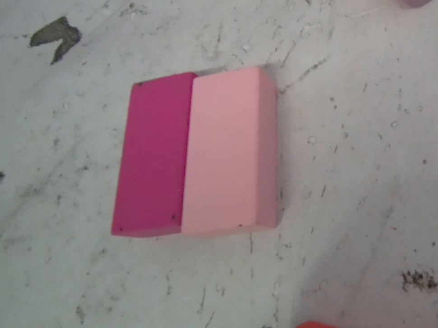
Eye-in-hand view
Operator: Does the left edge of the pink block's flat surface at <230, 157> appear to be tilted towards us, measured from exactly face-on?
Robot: No.
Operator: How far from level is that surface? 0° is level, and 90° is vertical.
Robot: 1°.
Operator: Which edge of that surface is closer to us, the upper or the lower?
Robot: The lower edge.
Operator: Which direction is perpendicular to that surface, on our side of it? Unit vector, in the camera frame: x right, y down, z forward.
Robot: [-0.57, -0.26, -0.78]
